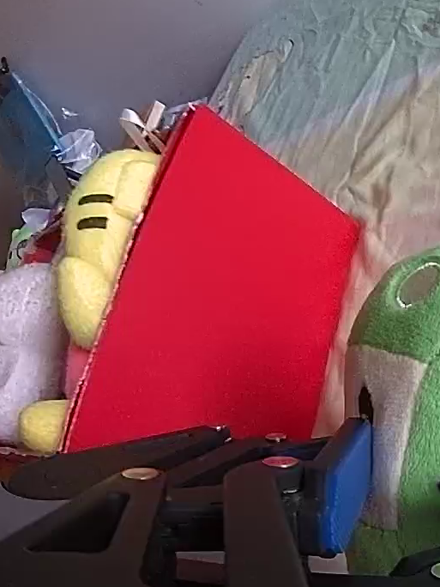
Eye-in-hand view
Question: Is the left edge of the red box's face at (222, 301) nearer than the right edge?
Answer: yes

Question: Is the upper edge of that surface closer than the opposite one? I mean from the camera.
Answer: no

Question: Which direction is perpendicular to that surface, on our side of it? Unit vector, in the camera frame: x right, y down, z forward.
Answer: (0.54, -0.16, -0.82)

